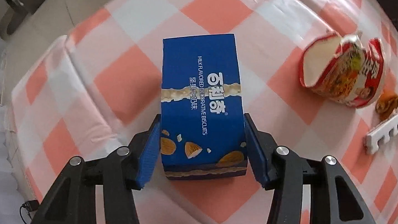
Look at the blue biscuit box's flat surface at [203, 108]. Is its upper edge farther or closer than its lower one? farther
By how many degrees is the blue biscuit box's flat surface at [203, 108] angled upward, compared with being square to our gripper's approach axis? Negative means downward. 34
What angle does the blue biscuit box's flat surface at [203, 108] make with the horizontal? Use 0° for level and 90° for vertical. 3°
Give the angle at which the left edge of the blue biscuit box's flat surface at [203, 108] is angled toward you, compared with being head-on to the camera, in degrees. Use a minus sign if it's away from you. -3
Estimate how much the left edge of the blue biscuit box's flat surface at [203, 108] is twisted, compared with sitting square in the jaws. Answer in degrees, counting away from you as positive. 4
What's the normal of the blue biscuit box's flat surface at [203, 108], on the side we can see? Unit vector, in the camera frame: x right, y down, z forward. x=-0.07, y=-0.13, z=-0.99
